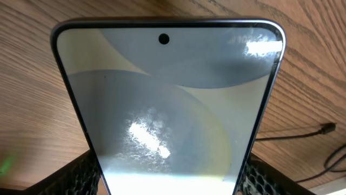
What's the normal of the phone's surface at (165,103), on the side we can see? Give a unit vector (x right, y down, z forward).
x=-0.06, y=0.52, z=-0.85
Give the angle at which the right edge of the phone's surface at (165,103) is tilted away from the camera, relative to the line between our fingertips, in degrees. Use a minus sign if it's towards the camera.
-3
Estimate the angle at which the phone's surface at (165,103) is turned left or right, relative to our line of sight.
7 deg left
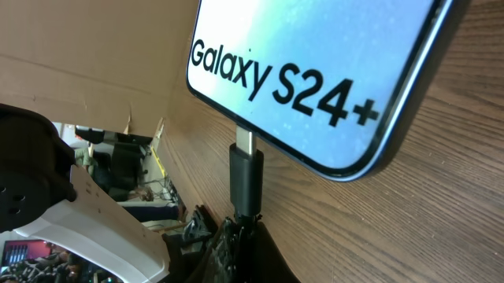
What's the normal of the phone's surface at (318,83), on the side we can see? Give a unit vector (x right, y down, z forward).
x=-0.71, y=-0.04, z=-0.70
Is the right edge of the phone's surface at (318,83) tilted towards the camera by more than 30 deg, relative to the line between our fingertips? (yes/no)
yes
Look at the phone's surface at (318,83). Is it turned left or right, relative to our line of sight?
left
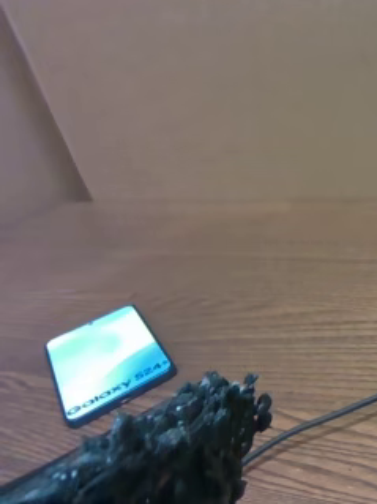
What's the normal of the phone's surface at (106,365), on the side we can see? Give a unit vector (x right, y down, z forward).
x=-0.36, y=-0.86, z=-0.35
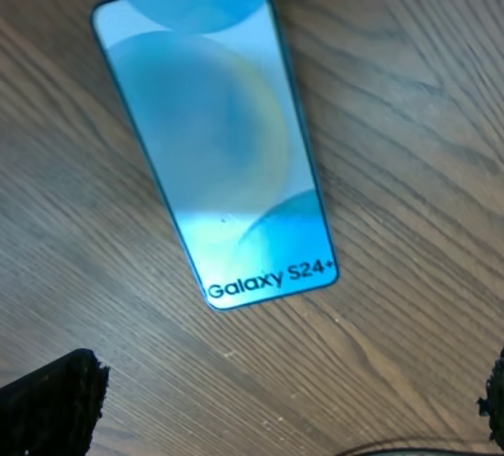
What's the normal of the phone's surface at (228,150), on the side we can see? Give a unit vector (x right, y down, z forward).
x=-0.06, y=0.42, z=-0.91
